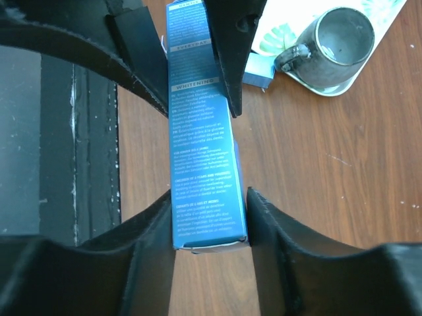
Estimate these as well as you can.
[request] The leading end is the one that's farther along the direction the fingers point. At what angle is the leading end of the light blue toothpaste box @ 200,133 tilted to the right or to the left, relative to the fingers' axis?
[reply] 8° left.
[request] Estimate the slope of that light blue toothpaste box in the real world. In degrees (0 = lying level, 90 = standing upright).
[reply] 18°.
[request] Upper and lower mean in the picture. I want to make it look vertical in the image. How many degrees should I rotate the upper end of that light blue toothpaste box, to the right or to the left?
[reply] Turn it 8° right.
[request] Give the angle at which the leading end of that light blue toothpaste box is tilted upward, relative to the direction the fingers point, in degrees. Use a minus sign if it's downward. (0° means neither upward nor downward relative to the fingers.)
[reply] 16
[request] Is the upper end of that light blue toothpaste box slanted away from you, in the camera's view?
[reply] Yep.
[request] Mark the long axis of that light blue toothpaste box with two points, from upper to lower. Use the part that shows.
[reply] 183,1 and 216,252
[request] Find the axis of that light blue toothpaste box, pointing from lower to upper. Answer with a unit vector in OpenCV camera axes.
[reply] x=-0.13, y=-0.90, z=0.41
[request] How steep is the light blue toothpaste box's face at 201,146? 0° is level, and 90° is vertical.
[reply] 21°.
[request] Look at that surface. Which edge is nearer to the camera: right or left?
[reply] Right.
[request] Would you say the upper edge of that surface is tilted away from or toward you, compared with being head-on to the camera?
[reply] Away.
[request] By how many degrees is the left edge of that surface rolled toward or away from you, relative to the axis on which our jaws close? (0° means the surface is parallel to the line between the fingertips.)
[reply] 10° away.
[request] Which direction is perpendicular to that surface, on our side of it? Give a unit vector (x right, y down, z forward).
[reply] x=-0.19, y=-0.39, z=-0.90
